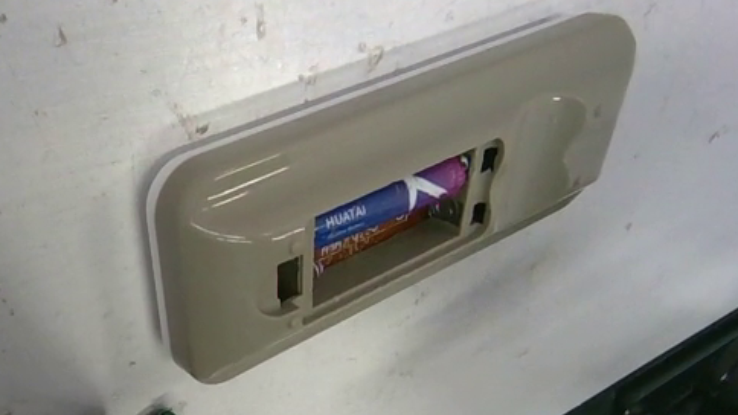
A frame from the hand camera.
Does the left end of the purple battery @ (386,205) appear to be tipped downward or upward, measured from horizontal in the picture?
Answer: down
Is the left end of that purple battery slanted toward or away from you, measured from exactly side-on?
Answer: toward
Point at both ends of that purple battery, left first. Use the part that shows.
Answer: (310,236) and (470,170)
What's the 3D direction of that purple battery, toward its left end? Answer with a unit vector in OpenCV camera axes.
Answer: (-0.69, 0.27, -0.67)
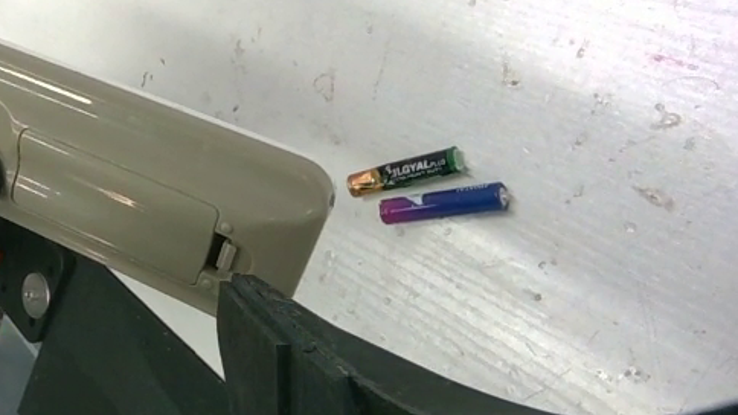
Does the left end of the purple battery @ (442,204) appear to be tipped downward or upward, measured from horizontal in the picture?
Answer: down
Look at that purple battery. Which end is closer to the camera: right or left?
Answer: right
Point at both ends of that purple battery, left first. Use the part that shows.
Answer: (380,213) and (509,194)
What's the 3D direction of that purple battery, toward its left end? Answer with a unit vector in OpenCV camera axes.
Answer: (-0.89, 0.15, 0.44)
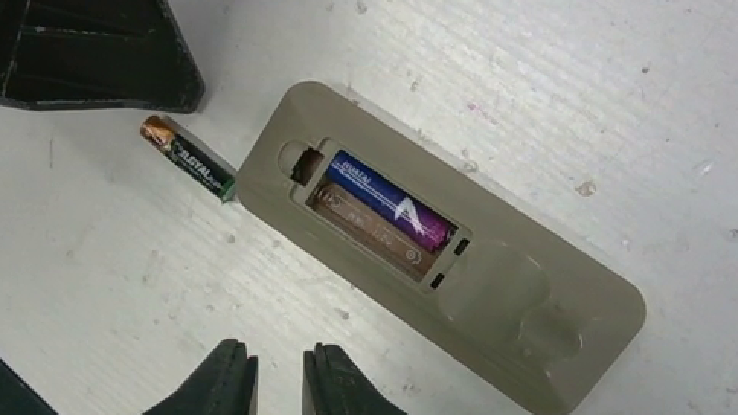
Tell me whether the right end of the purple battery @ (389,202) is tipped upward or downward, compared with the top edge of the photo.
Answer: down
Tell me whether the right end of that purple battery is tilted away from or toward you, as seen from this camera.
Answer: toward
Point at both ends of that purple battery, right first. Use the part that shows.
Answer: (447,242) and (331,162)
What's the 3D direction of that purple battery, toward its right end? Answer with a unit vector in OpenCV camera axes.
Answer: (0.80, 0.57, -0.18)
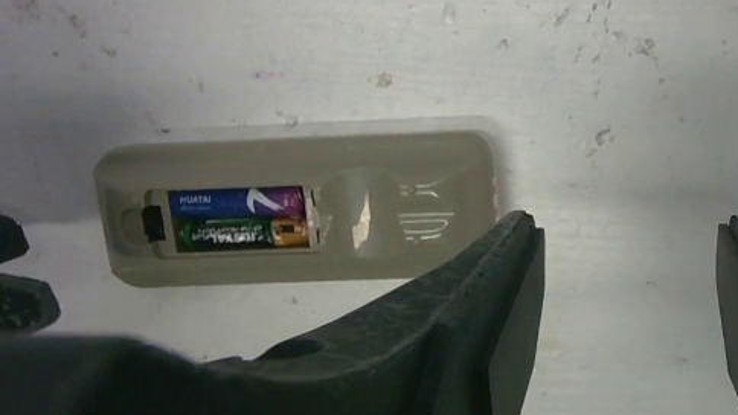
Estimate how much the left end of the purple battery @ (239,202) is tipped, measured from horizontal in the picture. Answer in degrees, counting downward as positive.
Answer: 1
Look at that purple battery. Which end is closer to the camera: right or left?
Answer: right
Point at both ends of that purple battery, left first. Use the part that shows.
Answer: (169,204) and (304,200)
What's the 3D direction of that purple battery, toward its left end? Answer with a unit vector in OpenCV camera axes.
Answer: (-0.92, 0.01, 0.39)
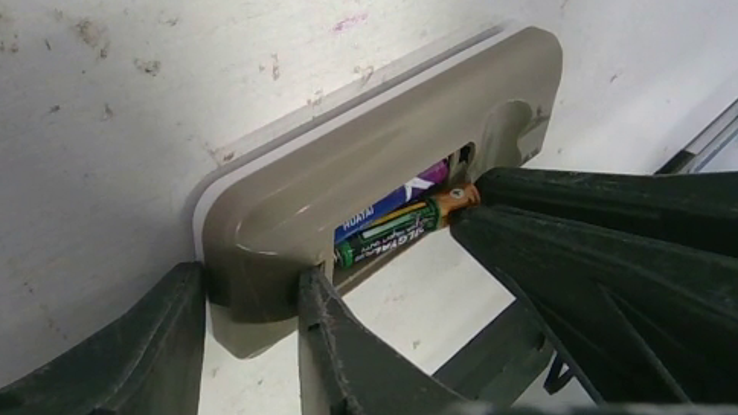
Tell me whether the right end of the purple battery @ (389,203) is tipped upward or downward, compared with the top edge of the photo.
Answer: up
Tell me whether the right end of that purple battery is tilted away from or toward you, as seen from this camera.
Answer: away
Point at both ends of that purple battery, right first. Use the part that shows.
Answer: (449,166) and (331,238)
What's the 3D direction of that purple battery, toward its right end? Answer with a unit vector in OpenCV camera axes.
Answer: (0.66, -0.40, 0.63)
